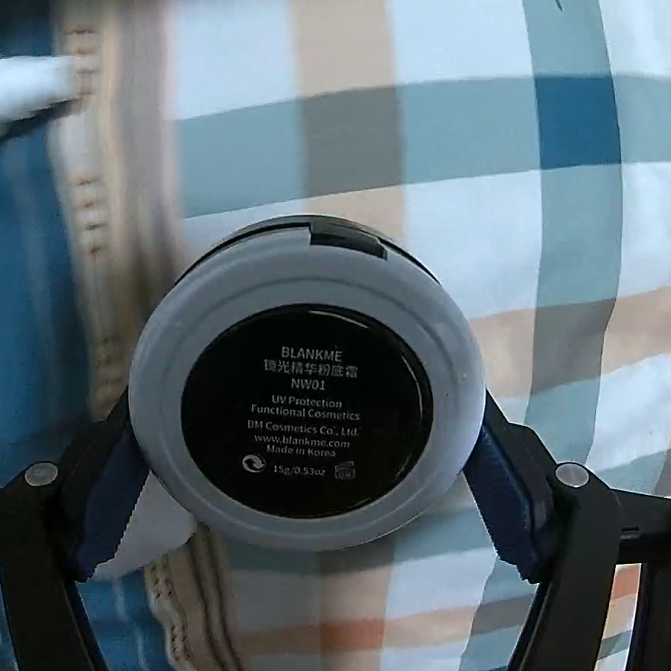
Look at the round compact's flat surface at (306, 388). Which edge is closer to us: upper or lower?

The upper edge

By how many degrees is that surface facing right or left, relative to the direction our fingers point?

1° left

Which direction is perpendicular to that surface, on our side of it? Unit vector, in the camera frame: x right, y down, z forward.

(0.04, 0.30, -0.95)

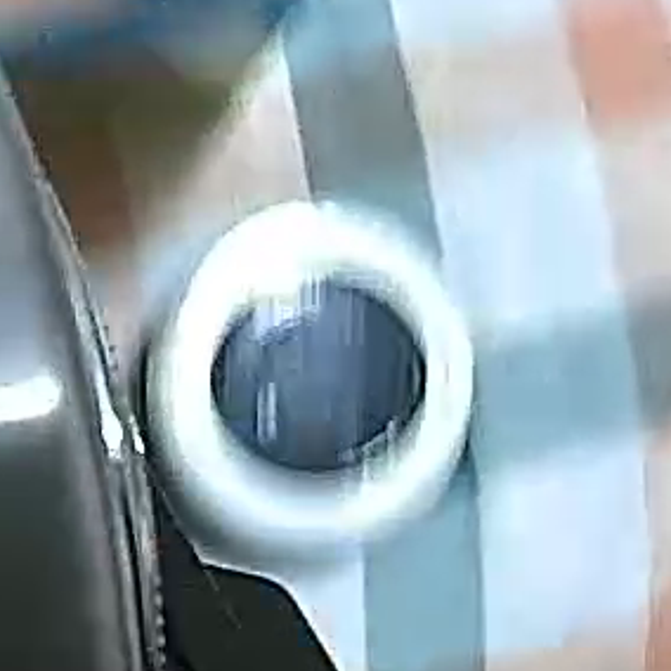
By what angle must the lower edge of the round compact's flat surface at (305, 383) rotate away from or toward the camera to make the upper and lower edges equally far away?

Turn it 2° away from the camera

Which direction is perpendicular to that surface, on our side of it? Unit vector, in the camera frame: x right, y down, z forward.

(0.24, -0.07, -0.97)

